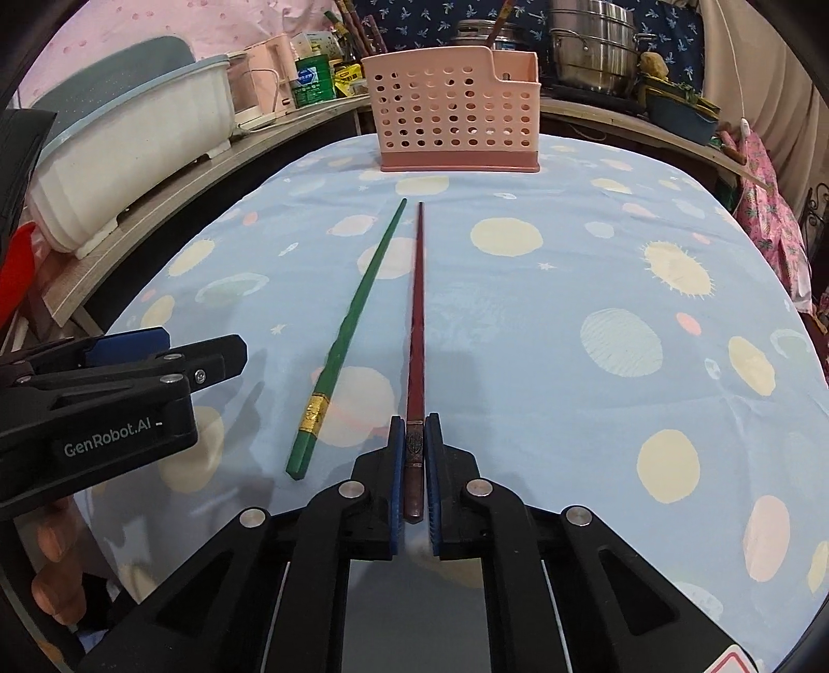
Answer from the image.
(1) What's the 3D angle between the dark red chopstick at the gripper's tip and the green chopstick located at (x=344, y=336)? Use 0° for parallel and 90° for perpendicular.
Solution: 9°
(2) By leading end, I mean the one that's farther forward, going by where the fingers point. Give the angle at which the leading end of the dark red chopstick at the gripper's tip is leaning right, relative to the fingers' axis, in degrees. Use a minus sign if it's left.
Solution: 1
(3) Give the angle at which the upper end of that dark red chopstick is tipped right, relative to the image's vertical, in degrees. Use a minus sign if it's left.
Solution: 1
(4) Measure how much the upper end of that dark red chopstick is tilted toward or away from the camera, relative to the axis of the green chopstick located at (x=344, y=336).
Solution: away by 3°
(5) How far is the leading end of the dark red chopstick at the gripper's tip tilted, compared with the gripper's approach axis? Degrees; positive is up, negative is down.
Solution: 33
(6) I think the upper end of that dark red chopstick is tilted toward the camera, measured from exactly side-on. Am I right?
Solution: no
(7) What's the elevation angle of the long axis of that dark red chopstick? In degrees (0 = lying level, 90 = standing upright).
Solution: 3°
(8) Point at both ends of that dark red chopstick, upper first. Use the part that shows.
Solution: (x=420, y=202) and (x=412, y=522)
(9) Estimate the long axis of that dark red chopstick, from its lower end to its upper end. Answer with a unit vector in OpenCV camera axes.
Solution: [0.02, -0.72, 0.69]
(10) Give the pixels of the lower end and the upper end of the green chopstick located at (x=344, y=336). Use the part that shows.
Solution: (x=292, y=478) and (x=405, y=198)
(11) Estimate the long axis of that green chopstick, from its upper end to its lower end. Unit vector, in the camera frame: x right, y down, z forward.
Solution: [-0.17, 0.74, -0.65]
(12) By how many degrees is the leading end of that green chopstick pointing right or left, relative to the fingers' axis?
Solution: right by 12°
